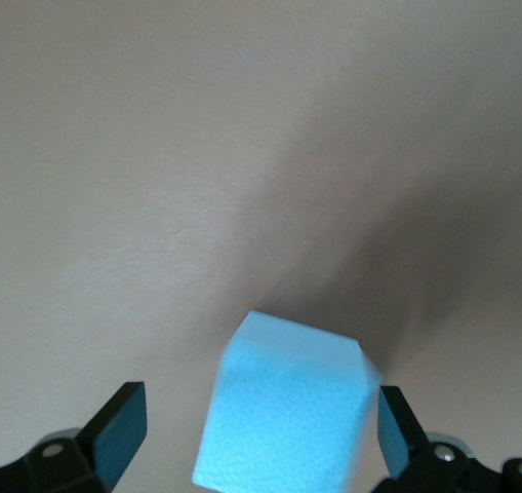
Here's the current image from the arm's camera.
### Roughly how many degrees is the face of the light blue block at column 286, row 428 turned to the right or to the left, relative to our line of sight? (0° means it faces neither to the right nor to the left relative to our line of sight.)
3° left

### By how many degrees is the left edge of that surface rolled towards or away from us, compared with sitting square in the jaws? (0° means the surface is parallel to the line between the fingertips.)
3° away

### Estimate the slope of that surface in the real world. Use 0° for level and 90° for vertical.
6°

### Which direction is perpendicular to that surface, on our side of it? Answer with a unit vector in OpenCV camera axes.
x=-0.12, y=0.00, z=-0.99

